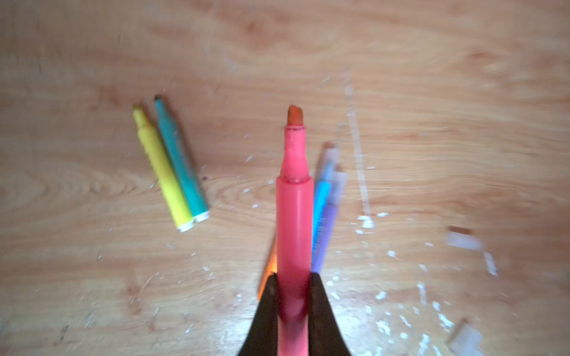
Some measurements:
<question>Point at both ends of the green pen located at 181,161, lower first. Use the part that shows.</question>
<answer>203,220 and 156,95</answer>
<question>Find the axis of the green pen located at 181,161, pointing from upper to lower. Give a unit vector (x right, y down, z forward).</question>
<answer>[0.39, 0.92, -0.03]</answer>
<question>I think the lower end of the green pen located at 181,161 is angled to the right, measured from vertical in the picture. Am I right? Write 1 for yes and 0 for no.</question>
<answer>1</answer>
